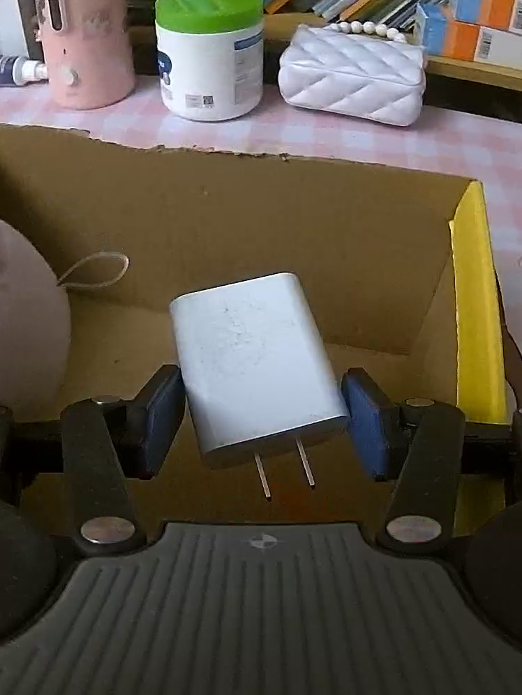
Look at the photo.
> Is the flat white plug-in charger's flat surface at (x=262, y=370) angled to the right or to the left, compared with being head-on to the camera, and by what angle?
3 deg left
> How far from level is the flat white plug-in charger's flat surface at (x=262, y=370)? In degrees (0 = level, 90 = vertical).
8 deg
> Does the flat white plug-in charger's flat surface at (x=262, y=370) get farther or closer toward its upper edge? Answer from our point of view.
Farther
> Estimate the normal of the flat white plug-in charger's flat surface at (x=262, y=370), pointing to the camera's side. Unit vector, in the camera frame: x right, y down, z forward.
(-0.05, -0.47, -0.88)
